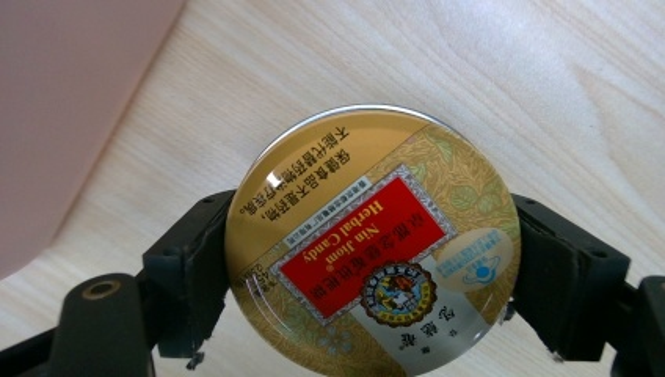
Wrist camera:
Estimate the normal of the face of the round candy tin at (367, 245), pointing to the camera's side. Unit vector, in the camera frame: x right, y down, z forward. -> [-0.04, 0.22, -0.97]
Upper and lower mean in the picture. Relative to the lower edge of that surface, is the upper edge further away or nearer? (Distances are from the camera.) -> nearer
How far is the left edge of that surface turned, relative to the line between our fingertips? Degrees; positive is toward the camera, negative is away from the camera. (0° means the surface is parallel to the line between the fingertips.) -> -3
